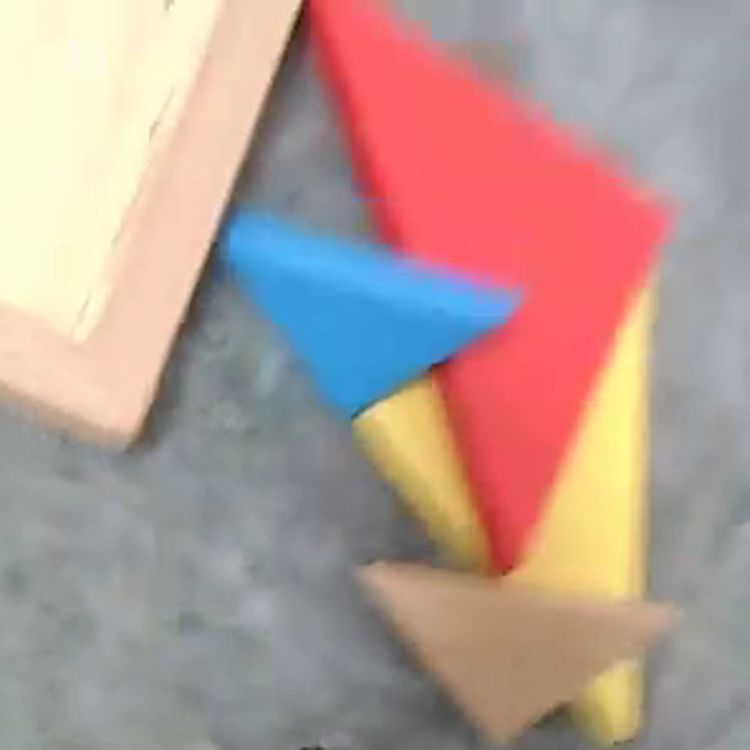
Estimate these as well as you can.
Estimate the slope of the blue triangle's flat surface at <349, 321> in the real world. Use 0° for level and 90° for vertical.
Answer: 68 deg.
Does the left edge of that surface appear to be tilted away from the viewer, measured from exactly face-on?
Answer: Yes.
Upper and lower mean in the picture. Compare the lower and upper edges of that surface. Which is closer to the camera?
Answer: Upper.
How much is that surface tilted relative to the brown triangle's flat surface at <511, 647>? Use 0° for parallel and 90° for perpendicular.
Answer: 33 deg.
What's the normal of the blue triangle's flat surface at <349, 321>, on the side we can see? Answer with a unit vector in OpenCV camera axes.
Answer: [-0.44, 0.48, -0.76]
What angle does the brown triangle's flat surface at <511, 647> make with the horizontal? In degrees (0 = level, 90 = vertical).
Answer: 35 deg.
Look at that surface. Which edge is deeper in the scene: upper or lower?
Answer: Lower.
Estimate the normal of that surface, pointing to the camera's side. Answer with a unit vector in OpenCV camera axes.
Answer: [-0.09, 0.09, -0.99]
